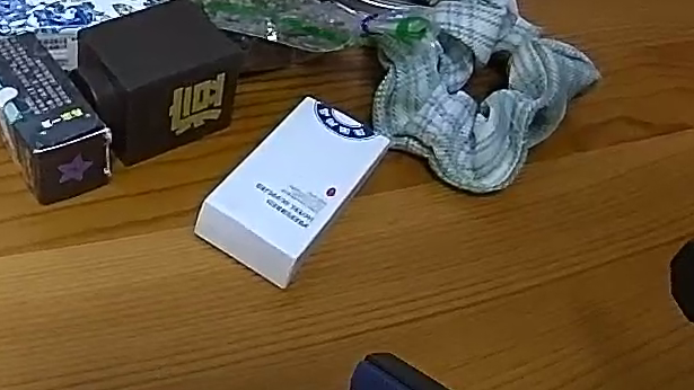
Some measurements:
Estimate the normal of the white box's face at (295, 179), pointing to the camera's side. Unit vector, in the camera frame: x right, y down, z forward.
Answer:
[0.26, -0.66, -0.71]
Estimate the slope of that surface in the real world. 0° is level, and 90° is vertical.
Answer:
2 degrees
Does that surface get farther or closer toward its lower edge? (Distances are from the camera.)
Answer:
Closer
